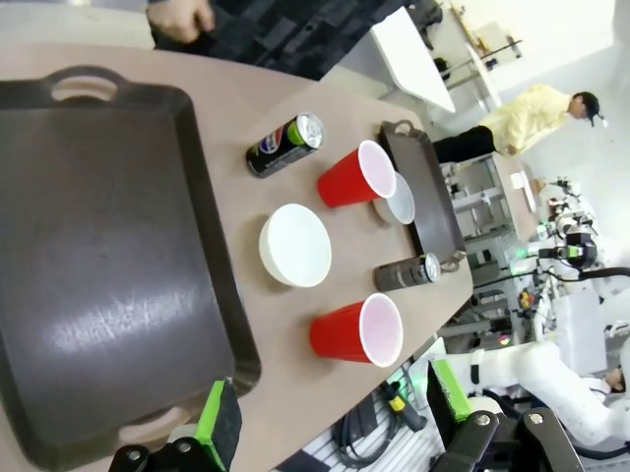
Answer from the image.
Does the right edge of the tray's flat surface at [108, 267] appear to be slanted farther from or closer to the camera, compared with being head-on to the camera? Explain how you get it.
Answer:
Normal (right, down, forward): [0.71, -0.25, -0.66]
Result: farther from the camera
